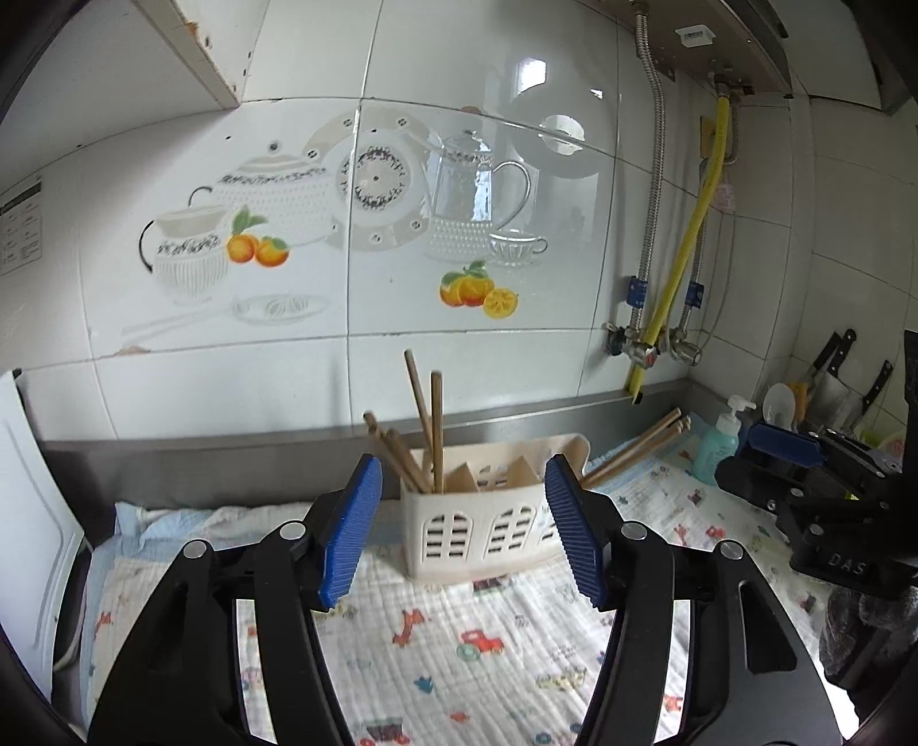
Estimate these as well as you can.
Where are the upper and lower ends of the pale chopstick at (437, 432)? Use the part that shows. (436, 370) and (438, 493)
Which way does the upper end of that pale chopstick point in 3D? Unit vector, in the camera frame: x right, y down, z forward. (0.02, -0.89, -0.46)
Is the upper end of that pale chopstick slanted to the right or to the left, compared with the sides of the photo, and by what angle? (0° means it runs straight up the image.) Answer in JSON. {"direction": "left", "degrees": 1}
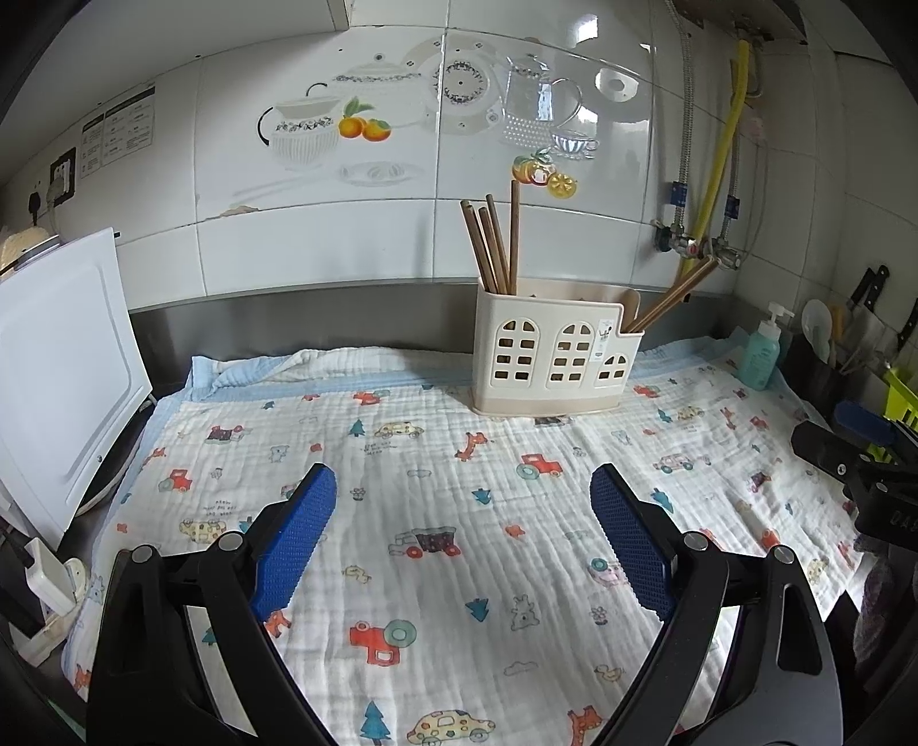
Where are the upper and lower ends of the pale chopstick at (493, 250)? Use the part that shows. (482, 206) and (504, 294)
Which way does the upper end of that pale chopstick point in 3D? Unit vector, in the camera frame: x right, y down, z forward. (-0.26, -0.57, -0.78)
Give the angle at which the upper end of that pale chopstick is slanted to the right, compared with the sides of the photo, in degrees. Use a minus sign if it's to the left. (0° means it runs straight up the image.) -14
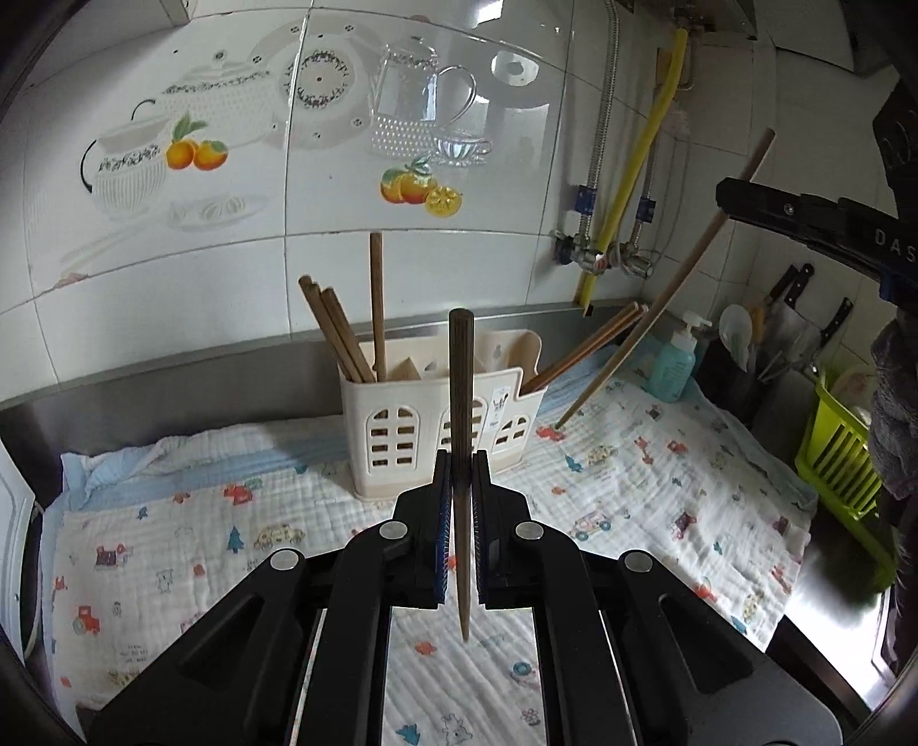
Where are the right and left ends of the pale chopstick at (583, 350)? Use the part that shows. (644, 304) and (521, 395)
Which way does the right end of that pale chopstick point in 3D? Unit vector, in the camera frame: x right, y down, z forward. (0.55, -0.50, -0.67)
